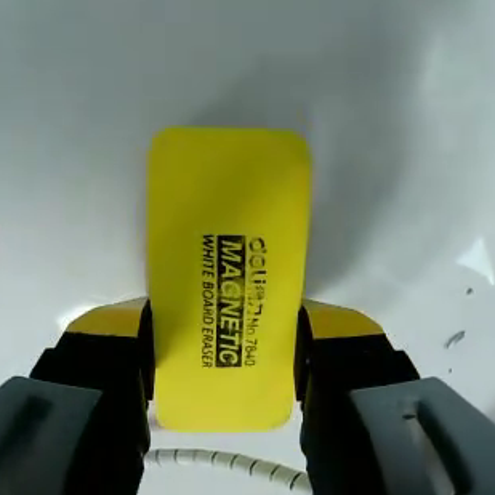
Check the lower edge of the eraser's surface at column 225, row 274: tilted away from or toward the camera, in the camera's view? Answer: Away from the camera
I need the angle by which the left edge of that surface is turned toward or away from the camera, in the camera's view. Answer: Toward the camera by 2°
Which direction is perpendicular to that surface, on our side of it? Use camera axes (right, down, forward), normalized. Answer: (0.10, 0.23, -0.97)
